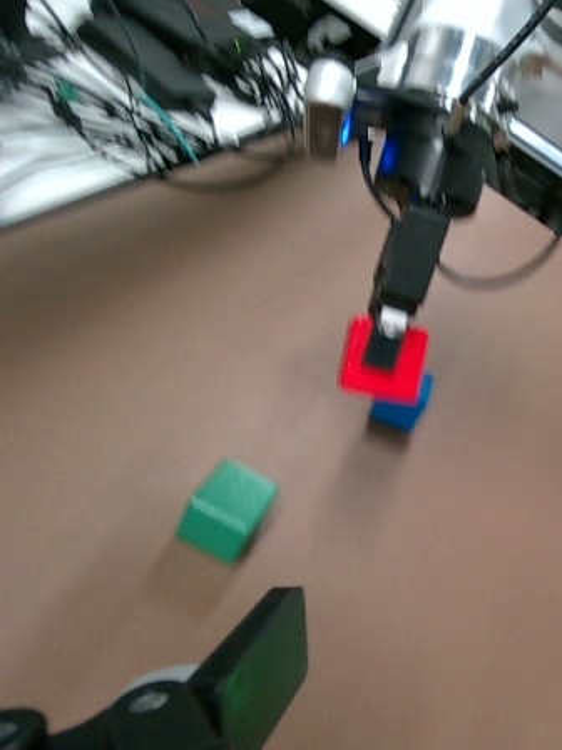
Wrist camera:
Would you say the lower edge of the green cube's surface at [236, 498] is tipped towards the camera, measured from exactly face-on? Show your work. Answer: Normal (right, down, forward): [0.29, -0.68, -0.67]
Result: Yes.
